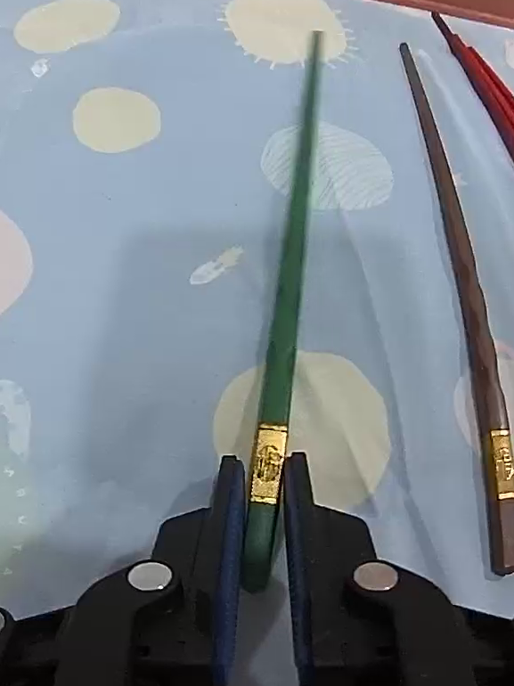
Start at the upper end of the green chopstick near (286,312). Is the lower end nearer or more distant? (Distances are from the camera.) nearer
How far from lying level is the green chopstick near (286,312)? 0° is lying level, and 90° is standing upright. 2 deg
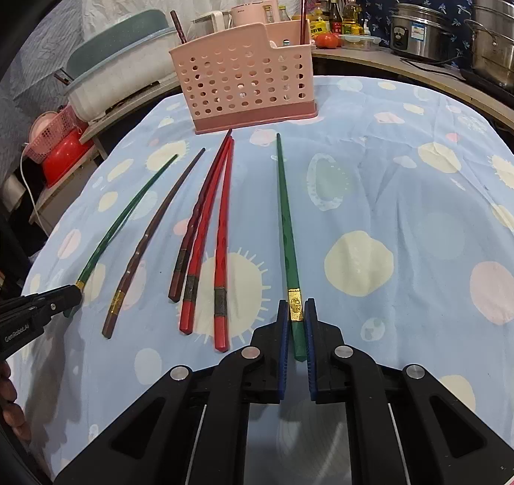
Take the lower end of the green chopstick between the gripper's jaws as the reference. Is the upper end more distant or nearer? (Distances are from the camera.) more distant
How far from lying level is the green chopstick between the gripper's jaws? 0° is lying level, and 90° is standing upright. 2 deg
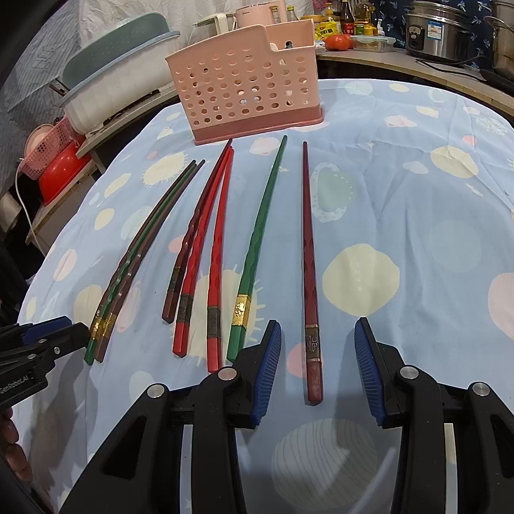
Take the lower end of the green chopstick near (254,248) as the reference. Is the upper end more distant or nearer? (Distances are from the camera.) more distant
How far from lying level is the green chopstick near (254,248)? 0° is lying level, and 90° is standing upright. 2 deg
